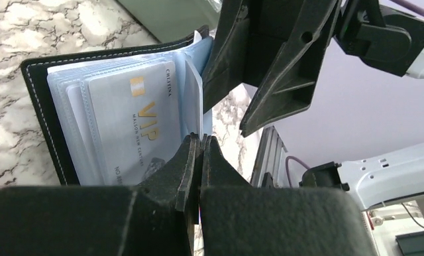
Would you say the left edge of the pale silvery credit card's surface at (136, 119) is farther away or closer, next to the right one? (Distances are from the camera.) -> closer
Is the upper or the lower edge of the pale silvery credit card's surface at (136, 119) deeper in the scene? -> lower
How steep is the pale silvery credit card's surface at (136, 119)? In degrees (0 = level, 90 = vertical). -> 46°
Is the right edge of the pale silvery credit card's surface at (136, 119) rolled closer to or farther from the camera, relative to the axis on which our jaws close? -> farther
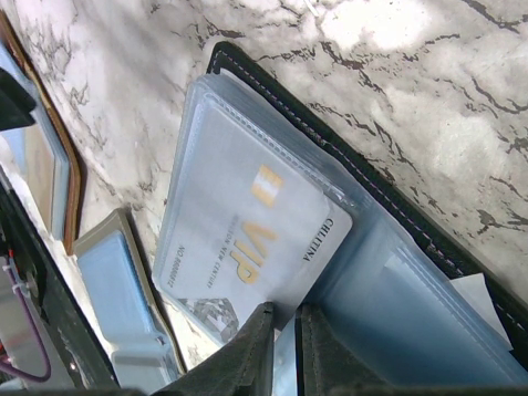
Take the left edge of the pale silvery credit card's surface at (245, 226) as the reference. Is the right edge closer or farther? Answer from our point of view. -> closer
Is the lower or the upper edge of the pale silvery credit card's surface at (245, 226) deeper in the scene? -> lower
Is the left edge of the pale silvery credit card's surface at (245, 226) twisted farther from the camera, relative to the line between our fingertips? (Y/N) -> Y
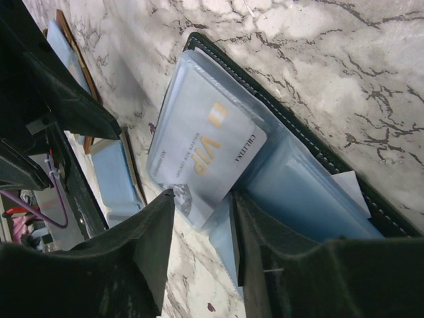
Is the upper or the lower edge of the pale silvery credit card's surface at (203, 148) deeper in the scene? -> lower
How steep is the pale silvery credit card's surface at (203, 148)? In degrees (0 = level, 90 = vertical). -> 7°
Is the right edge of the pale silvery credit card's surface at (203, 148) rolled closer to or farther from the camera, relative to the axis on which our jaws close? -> closer
